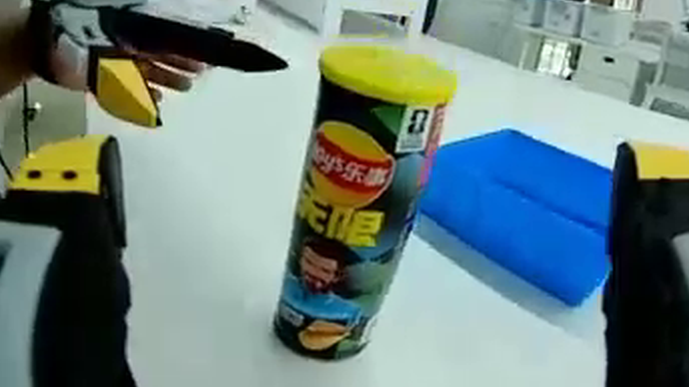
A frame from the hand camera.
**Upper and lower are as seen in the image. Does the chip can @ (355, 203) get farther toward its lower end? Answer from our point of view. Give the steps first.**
Ends: lower (306, 355); upper (398, 45)
Axis, upper to lower (right, down, forward): x=-0.21, y=0.81, z=0.54
Result: yes

